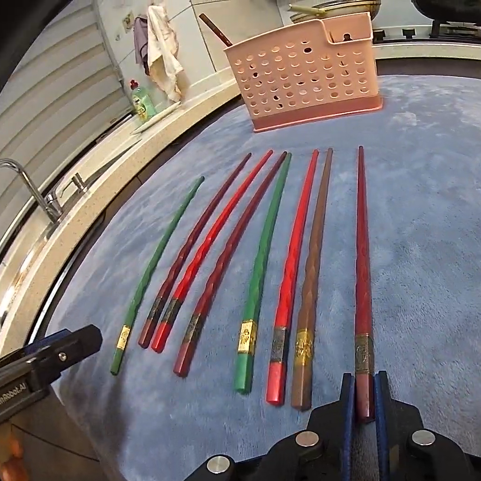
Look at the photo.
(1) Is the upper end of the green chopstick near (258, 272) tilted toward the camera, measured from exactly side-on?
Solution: no
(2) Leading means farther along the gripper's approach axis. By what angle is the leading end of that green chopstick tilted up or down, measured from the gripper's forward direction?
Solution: 42° up
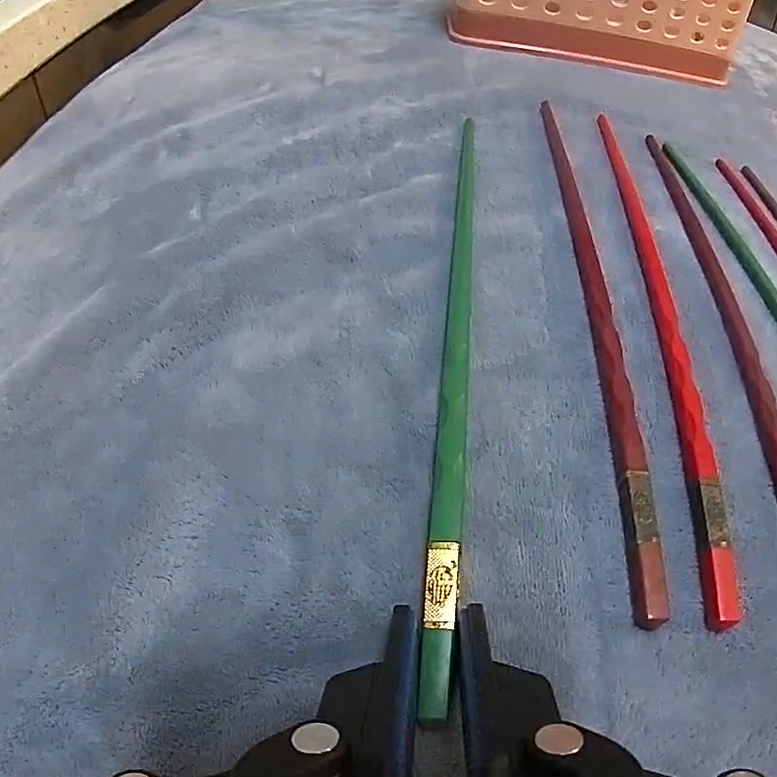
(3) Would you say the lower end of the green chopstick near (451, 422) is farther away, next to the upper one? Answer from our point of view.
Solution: no
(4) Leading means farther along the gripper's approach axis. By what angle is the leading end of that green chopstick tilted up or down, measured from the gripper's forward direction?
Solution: 44° up
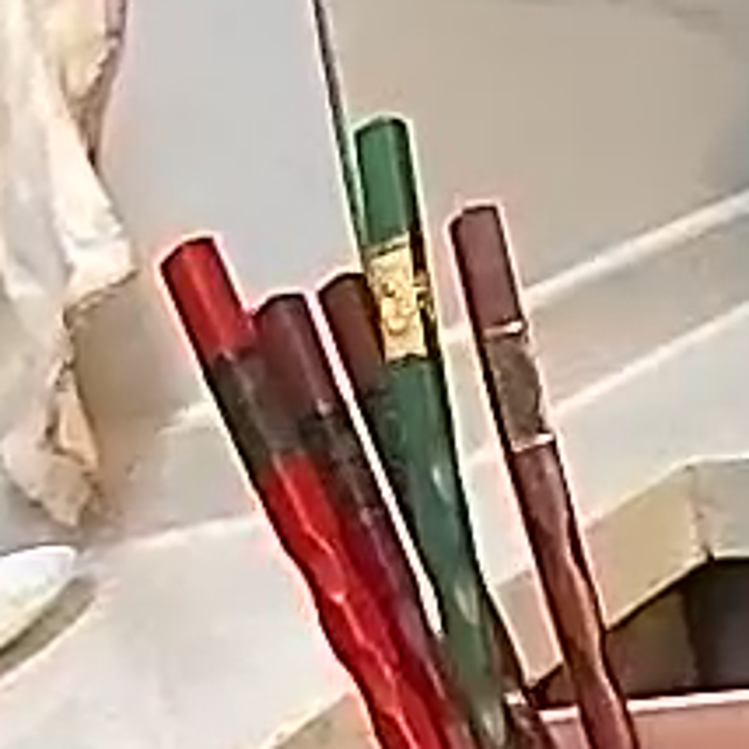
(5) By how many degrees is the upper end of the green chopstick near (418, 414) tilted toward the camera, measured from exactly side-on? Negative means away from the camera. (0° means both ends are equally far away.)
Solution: -10
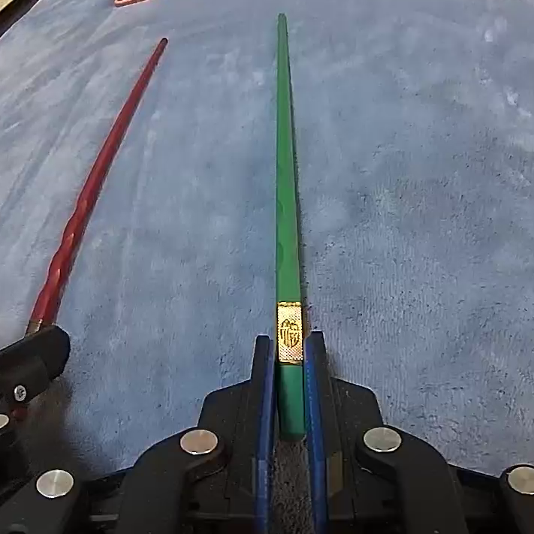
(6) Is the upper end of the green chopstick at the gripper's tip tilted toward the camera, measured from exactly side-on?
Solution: no
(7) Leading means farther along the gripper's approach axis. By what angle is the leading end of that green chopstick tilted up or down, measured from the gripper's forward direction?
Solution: 36° up
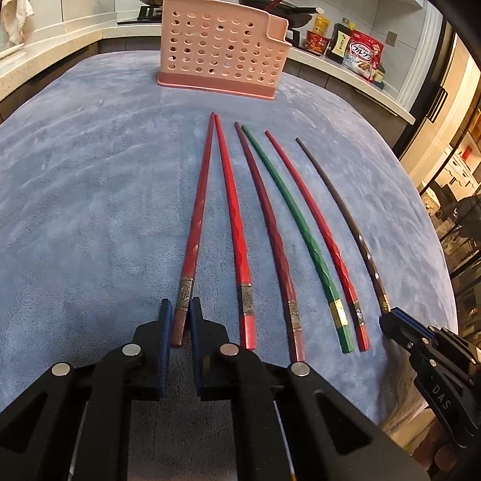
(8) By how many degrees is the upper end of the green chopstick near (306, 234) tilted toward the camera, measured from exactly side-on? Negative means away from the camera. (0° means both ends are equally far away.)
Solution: -27
